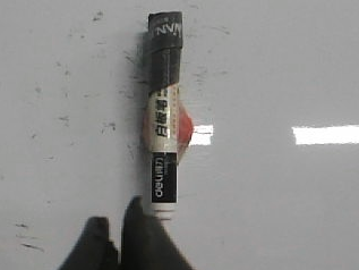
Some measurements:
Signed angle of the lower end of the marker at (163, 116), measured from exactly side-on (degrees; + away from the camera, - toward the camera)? -6
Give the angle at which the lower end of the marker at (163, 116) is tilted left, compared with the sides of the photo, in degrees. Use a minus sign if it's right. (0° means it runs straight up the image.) 0
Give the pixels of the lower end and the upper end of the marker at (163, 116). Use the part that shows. (163, 219) and (164, 12)
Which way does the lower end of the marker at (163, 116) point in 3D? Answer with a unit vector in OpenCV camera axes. x=0.00, y=1.00, z=-0.06
